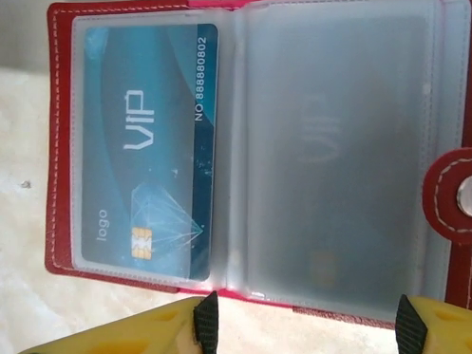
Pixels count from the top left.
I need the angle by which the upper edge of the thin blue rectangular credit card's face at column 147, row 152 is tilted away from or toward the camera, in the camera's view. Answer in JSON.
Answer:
{"direction": "toward", "degrees": 2}
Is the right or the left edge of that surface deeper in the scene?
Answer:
left
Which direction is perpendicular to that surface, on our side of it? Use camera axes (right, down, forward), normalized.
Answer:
(-0.43, 0.08, -0.90)
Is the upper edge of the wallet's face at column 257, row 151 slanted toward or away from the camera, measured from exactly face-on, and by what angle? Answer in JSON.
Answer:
{"direction": "toward", "degrees": 2}
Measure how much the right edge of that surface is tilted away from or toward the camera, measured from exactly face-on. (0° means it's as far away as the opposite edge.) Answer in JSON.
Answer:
{"direction": "toward", "degrees": 22}
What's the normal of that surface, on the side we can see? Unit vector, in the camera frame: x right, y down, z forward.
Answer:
(-0.43, 0.09, -0.90)
